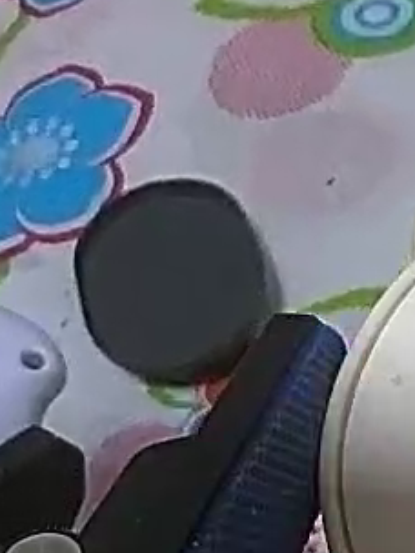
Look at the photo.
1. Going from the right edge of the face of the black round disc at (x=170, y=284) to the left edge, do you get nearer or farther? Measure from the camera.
farther
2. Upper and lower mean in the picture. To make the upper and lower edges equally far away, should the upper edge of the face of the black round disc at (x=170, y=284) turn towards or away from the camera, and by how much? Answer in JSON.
{"turn": "towards", "degrees": 42}
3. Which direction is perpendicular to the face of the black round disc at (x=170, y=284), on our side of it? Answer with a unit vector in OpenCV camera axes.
x=-0.30, y=-0.64, z=-0.71
